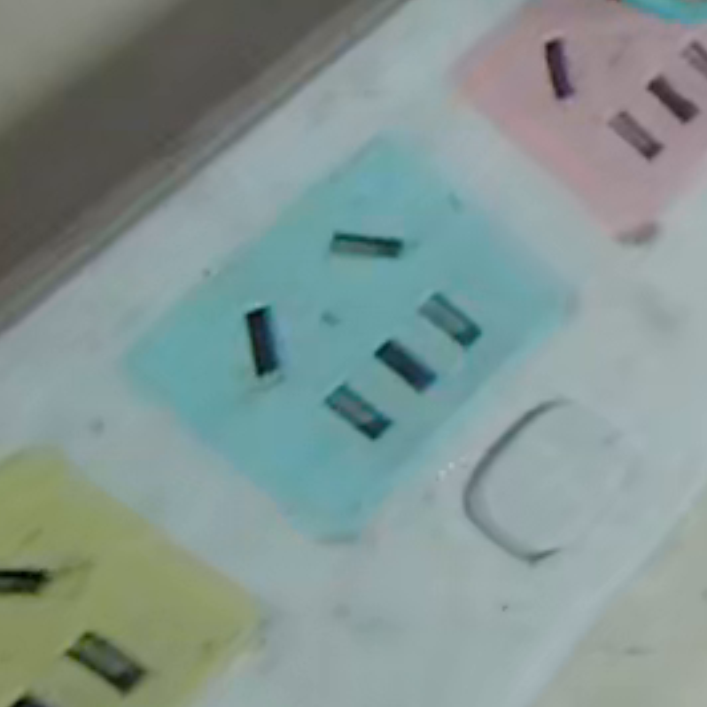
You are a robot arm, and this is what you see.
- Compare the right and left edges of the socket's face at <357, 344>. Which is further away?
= right
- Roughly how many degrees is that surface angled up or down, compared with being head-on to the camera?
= up by 6°
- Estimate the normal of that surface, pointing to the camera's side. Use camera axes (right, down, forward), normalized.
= [0.33, -0.09, -0.94]
